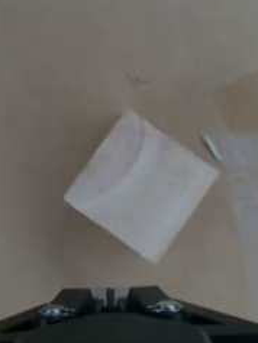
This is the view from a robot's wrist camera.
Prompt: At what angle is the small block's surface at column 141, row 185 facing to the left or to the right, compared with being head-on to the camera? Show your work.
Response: Normal (right, down, forward): [0.01, 0.01, -1.00]
Result: 1° right

